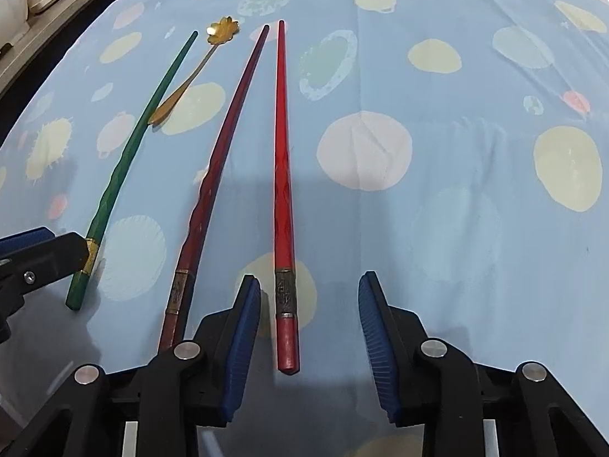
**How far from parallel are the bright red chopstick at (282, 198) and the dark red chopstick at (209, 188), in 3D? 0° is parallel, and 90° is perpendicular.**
9 degrees

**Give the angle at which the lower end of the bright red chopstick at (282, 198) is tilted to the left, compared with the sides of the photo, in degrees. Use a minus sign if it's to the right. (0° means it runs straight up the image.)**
-1

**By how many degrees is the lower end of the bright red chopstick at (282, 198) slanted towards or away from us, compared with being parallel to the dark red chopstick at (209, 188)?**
Towards by 2 degrees

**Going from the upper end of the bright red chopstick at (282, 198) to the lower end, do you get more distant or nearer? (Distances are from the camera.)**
Nearer

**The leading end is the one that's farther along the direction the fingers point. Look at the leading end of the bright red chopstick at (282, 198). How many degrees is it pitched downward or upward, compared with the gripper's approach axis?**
Up by 42 degrees

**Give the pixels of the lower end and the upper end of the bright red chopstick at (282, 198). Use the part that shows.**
(288, 375) and (281, 20)

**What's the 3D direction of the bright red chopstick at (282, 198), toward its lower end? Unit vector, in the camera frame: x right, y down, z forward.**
x=0.05, y=0.88, z=-0.48

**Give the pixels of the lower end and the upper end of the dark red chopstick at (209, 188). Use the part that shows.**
(168, 355) and (267, 26)

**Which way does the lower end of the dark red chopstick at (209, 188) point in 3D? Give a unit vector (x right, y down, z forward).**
x=-0.10, y=0.88, z=-0.46

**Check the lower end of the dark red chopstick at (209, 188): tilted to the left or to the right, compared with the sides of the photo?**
Left

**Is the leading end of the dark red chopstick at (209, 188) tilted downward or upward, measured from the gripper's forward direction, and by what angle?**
Up by 43 degrees

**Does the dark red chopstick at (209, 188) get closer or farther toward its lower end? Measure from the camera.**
Closer

